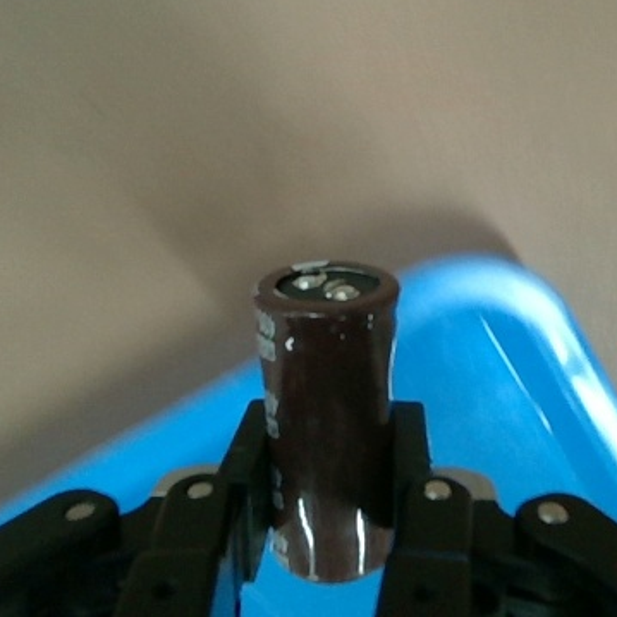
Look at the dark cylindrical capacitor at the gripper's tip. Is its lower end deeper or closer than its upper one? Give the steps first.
Ends: lower (331, 582); upper (324, 261)
Axis, upper to lower (right, down, forward): (0.03, 0.95, 0.31)
Result: deeper
